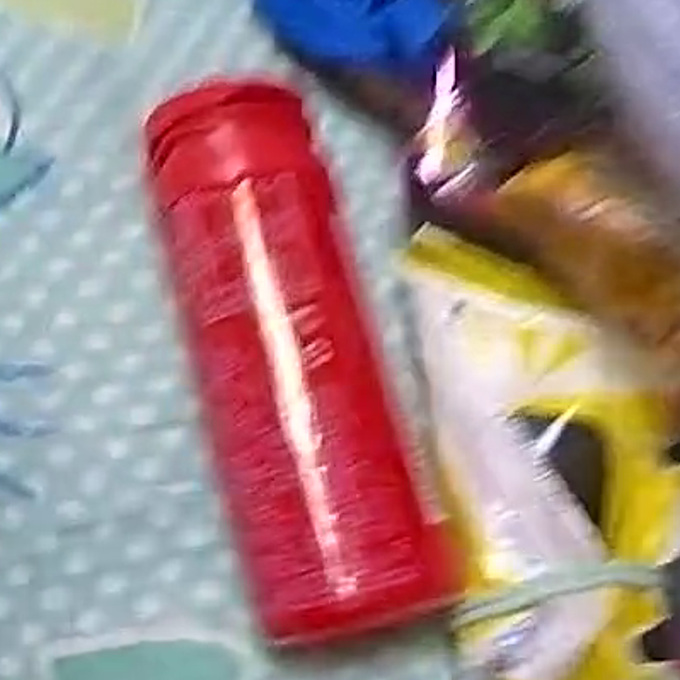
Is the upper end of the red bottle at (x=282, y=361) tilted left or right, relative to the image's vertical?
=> Left
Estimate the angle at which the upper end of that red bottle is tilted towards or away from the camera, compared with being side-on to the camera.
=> Away from the camera by 16 degrees
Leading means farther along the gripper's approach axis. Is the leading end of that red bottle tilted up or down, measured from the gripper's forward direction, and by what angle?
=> Up by 32 degrees
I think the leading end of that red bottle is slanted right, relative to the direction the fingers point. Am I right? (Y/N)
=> N
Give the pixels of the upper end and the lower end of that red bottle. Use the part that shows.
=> (x=212, y=82) and (x=359, y=634)
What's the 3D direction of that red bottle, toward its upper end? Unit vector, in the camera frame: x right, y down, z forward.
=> (-0.26, -0.93, 0.26)
